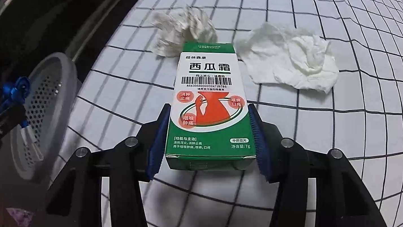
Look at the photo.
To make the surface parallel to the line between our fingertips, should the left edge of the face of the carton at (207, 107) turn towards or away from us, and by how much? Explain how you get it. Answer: Normal (right, down, forward): [0.02, -0.58, -0.81]
Line between the fingertips: [1.00, 0.01, -0.04]
Result: turn it 3 deg away from us
